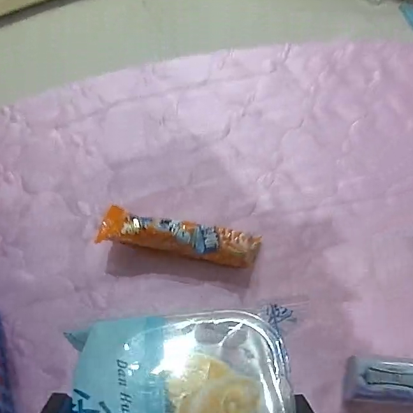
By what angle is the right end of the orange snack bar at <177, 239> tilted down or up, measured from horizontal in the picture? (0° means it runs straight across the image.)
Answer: 12° down
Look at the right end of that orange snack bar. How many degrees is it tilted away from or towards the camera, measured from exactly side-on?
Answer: 4° towards the camera
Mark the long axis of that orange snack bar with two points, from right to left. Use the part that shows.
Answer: <257, 257> and <97, 223>
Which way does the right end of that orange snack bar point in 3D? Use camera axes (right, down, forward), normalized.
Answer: [0.98, 0.21, -0.02]
